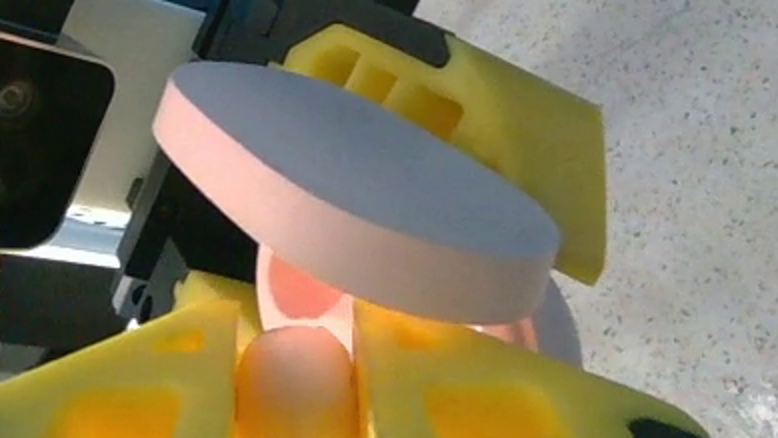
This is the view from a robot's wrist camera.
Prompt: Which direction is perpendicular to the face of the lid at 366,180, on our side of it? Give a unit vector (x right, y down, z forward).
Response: [0.32, -0.84, -0.43]

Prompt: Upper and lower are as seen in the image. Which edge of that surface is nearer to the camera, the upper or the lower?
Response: The lower edge.

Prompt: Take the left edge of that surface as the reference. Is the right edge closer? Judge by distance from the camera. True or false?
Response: False.

